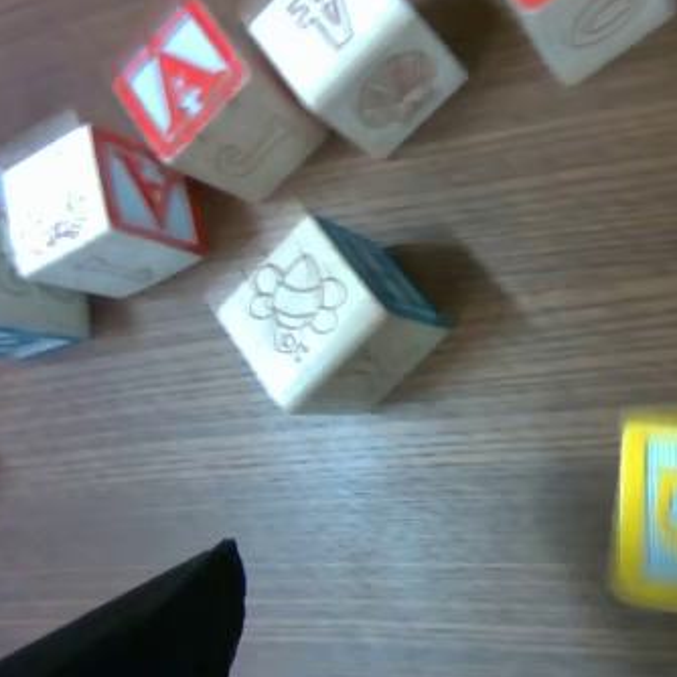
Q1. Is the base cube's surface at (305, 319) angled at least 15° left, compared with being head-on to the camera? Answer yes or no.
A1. yes

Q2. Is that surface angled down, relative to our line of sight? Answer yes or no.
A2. no

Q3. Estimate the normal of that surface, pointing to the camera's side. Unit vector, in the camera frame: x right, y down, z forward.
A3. (-0.55, -0.10, -0.83)

